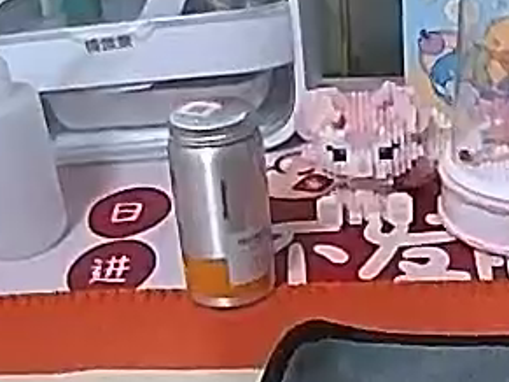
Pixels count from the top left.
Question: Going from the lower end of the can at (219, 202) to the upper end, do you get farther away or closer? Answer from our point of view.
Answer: Closer

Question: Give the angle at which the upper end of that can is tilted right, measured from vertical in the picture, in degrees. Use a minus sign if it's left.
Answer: -5

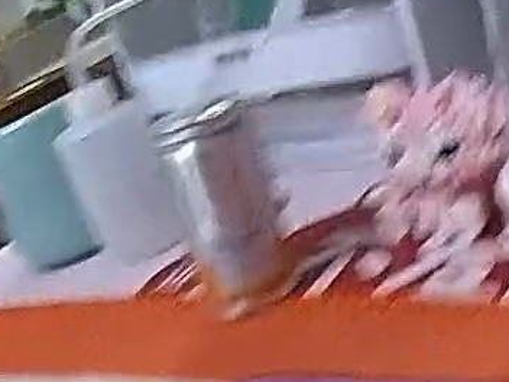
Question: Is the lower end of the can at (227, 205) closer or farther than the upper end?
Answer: Farther

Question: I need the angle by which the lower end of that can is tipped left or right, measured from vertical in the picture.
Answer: Right by 17°

